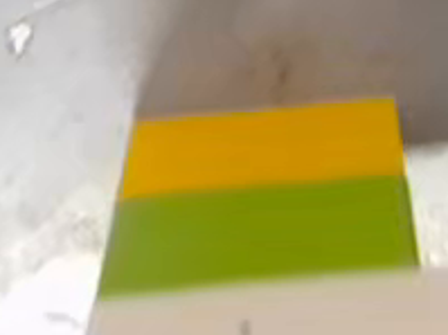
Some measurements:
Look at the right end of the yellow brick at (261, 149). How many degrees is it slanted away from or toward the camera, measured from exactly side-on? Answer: 5° toward
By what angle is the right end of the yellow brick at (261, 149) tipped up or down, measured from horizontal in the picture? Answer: 5° up
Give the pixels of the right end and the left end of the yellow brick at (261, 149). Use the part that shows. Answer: (401, 137) and (118, 160)
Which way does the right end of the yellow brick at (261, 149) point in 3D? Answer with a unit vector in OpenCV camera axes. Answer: [0.99, -0.07, -0.11]
